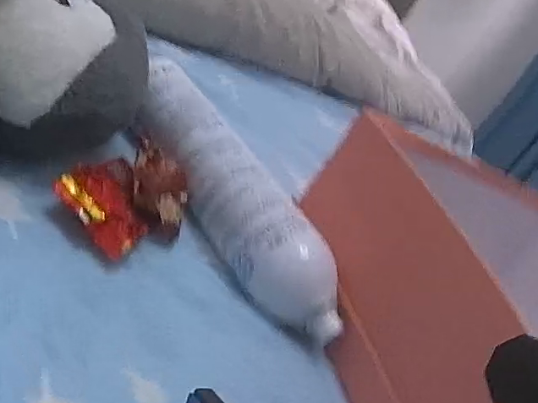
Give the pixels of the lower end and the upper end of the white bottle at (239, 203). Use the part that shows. (329, 343) and (141, 66)
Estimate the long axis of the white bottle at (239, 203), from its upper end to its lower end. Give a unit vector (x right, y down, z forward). (0.54, 0.76, -0.37)
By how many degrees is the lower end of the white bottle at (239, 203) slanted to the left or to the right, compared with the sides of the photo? 34° to the right
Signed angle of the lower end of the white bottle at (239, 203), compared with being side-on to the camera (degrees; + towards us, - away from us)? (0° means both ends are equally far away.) 25
